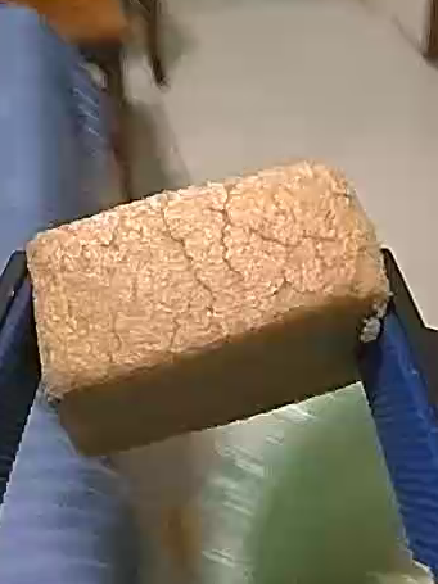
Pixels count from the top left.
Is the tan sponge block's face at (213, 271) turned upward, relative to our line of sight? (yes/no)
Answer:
Yes
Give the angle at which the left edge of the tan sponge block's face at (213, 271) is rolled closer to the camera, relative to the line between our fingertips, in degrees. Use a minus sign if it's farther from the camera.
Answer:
-8
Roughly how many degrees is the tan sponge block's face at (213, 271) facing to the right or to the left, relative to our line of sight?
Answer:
Left by 8°
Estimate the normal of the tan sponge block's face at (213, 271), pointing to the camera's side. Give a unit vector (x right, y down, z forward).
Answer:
(-0.12, -0.38, -0.92)
